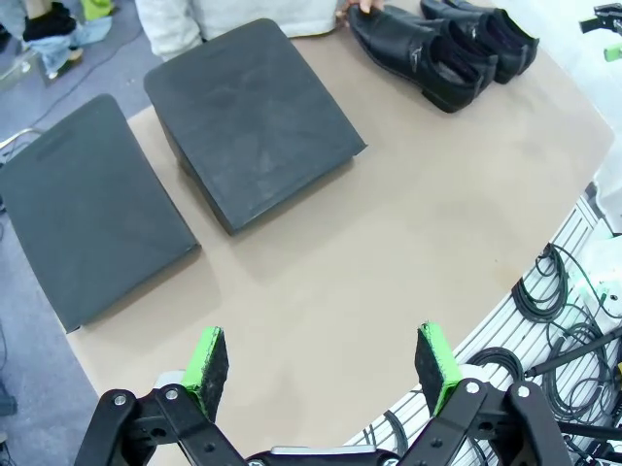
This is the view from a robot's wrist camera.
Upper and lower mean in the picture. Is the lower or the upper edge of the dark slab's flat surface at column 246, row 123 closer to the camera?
The lower edge
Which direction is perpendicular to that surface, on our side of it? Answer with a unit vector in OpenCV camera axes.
(0.25, -0.08, -0.97)
